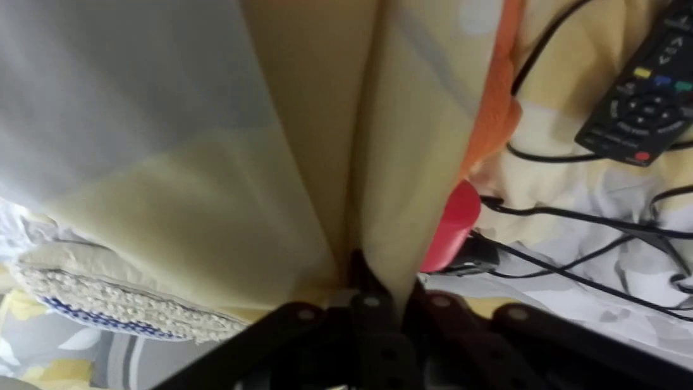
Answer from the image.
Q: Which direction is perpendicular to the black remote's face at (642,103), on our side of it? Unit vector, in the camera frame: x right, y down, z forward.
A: x=-0.49, y=0.75, z=-0.45
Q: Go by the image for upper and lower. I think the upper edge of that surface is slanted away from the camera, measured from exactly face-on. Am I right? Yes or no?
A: No
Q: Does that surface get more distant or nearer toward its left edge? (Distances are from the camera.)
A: More distant
